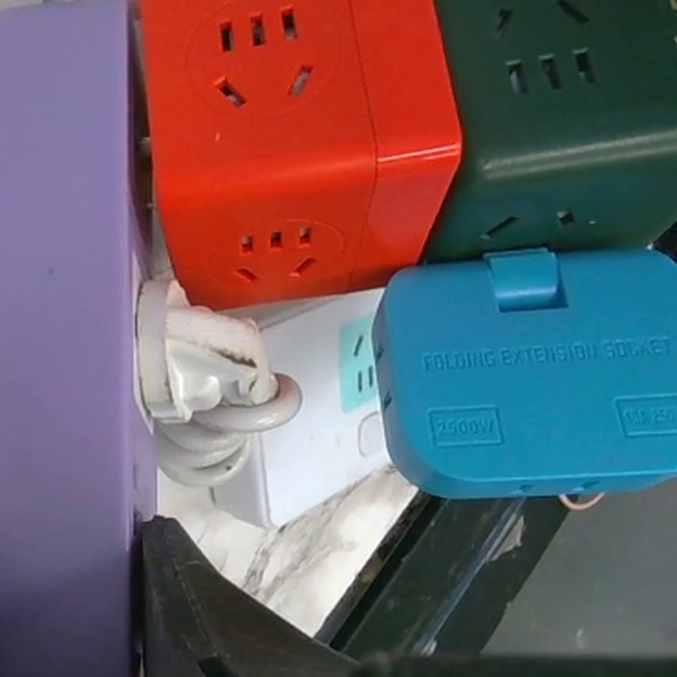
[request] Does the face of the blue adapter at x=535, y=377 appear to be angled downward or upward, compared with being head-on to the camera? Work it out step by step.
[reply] Normal (right, down, forward): [0.13, -0.42, -0.90]
Result: upward
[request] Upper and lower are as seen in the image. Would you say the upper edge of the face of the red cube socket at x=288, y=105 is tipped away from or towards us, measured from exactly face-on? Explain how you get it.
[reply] Normal (right, down, forward): [0.21, -0.34, -0.92]
Result: away from us
